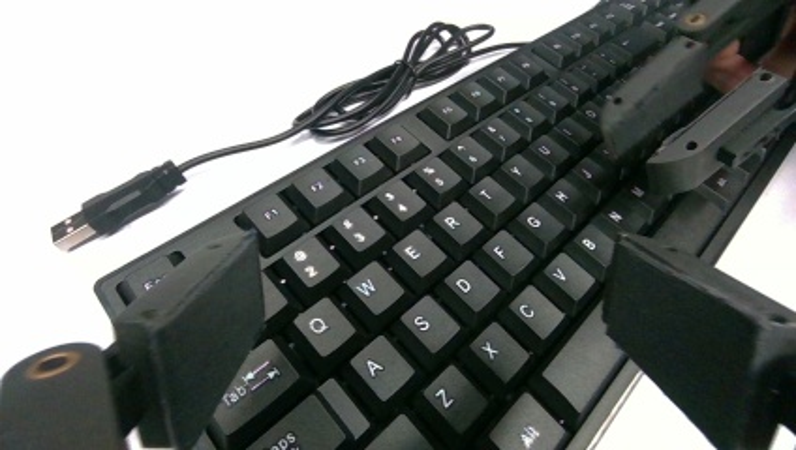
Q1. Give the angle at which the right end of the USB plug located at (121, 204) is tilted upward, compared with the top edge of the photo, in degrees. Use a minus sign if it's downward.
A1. 30

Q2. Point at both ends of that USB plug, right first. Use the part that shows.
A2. (180, 170) and (54, 244)

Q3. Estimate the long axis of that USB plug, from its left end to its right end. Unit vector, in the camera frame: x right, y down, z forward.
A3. (0.72, -0.59, 0.37)

